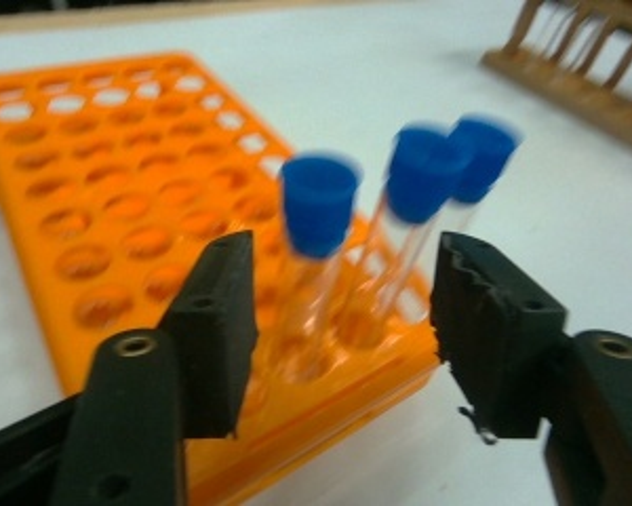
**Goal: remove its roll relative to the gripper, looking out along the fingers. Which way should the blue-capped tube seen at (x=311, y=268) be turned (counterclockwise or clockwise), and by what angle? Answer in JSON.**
{"turn": "CCW", "degrees": 5}

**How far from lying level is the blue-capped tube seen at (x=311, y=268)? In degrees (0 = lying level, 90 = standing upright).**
87°.

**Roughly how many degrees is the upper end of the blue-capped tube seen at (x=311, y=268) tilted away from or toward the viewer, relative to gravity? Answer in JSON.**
{"direction": "toward", "degrees": 1}

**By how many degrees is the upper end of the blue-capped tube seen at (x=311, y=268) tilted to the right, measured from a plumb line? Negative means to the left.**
-3

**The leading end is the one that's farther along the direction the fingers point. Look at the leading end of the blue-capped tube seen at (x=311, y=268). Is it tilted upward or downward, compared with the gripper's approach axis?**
Down.

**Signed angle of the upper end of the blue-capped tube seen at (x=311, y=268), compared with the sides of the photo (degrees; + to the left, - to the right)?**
-7

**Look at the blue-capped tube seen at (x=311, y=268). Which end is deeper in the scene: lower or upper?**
The lower end.

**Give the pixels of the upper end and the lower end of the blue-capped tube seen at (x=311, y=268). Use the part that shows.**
(x=326, y=156) and (x=297, y=382)

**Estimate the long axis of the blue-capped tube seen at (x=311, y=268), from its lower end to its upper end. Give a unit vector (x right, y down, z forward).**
(0.09, -0.69, -0.72)

